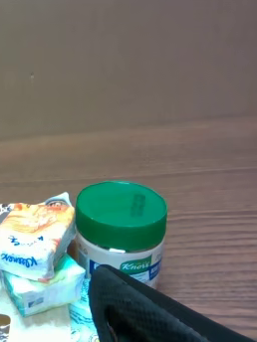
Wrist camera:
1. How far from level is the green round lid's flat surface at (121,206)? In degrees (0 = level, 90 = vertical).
1 deg.
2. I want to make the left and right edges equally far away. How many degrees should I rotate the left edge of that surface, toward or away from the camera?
Turn it away from the camera by 5 deg.
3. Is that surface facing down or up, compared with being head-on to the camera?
Up.
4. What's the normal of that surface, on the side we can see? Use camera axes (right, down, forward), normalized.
[0.04, -0.86, -0.50]
